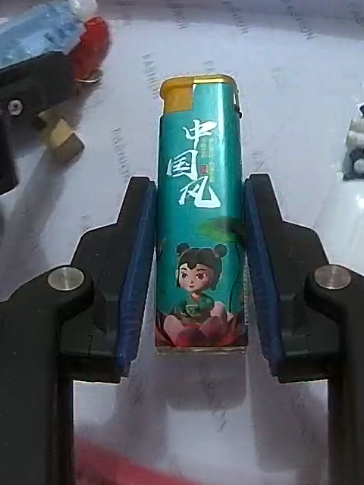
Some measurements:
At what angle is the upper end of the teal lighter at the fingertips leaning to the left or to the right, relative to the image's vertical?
2 degrees to the right

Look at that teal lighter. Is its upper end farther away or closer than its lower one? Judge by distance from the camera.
Farther away

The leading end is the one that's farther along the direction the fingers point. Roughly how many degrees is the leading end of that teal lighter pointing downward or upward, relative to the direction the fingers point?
43 degrees upward

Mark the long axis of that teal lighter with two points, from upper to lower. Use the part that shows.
x=204, y=75 and x=195, y=350

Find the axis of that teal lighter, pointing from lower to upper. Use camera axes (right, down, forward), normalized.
x=0.05, y=-0.98, z=0.19

